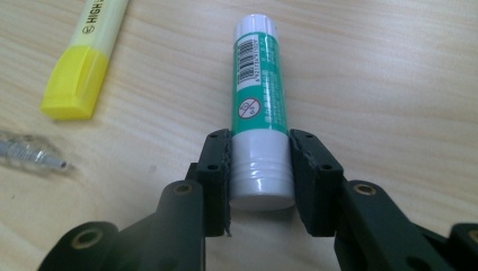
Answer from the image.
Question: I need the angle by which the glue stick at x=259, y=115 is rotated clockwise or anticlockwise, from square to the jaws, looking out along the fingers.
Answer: 0 degrees

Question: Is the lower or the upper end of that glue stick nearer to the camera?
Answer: the lower end

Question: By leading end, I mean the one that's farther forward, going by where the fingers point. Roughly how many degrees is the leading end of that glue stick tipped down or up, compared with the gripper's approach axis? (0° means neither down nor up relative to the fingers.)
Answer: up by 47 degrees

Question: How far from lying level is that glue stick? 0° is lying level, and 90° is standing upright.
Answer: 3 degrees

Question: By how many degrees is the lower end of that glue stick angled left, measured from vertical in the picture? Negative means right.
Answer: -2

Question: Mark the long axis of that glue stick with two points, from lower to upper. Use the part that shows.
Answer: x=263, y=210 and x=255, y=14

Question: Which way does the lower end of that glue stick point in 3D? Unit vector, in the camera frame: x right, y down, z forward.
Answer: [0.00, 0.91, -0.42]

